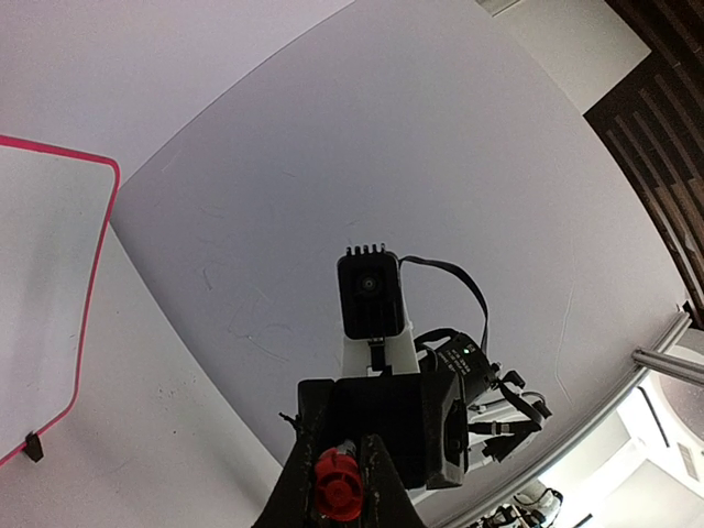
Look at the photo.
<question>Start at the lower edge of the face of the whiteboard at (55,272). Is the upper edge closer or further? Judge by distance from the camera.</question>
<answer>closer</answer>
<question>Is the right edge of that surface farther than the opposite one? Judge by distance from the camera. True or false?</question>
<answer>true</answer>
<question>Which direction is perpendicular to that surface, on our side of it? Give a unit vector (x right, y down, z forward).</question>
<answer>x=0.93, y=0.37, z=0.04</answer>
